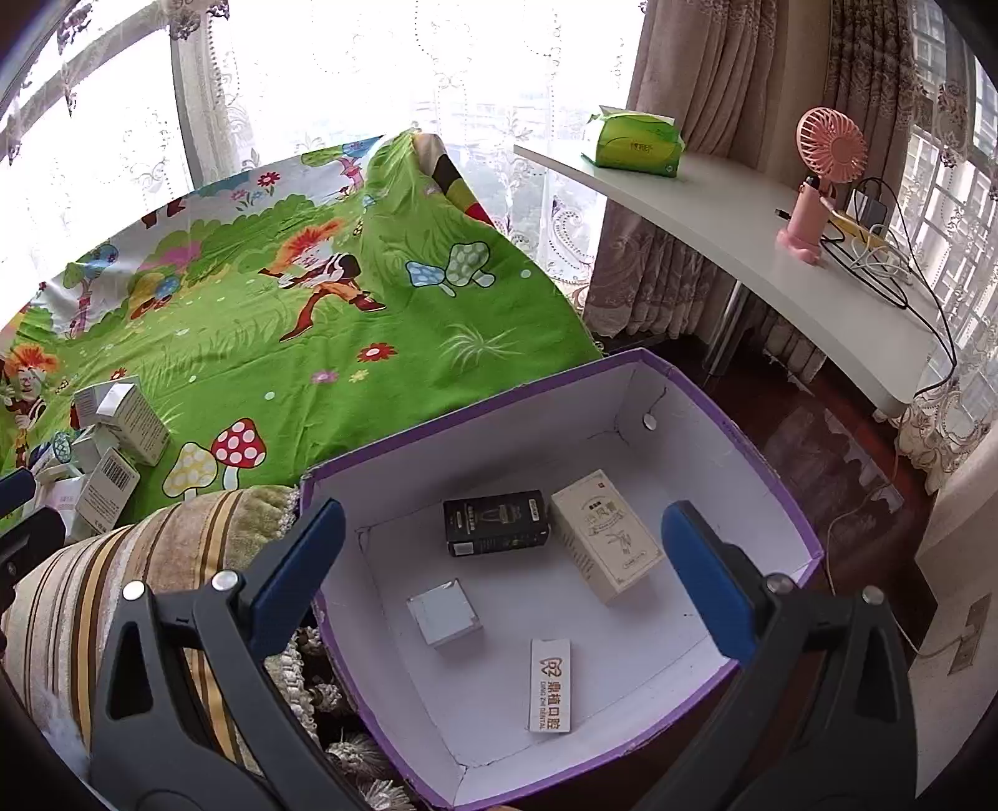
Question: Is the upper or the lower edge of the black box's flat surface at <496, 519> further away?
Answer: upper

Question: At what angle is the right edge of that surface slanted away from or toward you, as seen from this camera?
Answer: away by 1 degree

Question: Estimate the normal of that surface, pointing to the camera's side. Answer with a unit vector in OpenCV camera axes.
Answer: (0.02, -0.67, -0.75)

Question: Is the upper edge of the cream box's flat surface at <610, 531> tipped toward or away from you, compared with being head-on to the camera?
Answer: away

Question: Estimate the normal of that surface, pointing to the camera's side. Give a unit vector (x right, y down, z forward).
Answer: (0.02, -0.64, -0.77)

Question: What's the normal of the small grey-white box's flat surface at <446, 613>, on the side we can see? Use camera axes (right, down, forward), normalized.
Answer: (-0.06, -0.61, -0.79)

